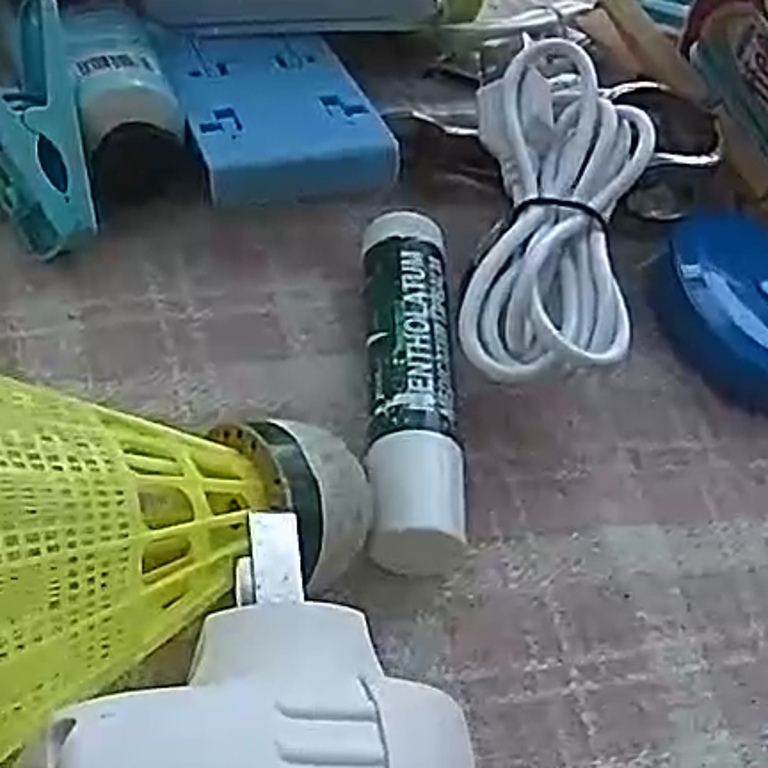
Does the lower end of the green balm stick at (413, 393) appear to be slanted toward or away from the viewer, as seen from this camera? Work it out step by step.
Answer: Ends: lower (421, 577); upper (399, 210)
Axis, upper to lower (right, down, forward): [0.02, 0.79, -0.61]
Result: Toward.
